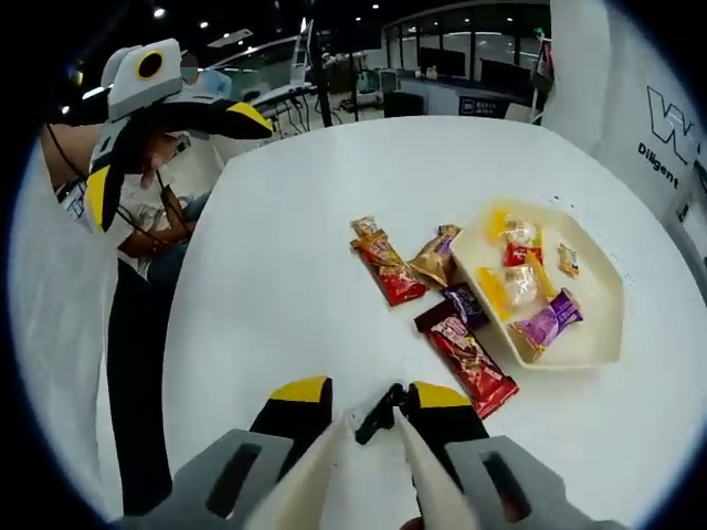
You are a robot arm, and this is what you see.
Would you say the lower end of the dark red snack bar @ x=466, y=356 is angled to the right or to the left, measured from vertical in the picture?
To the right.
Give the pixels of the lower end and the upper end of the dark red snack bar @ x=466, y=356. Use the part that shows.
x=501, y=405 and x=429, y=308
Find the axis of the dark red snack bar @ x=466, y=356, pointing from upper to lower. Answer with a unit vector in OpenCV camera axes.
[0.44, 0.66, -0.60]
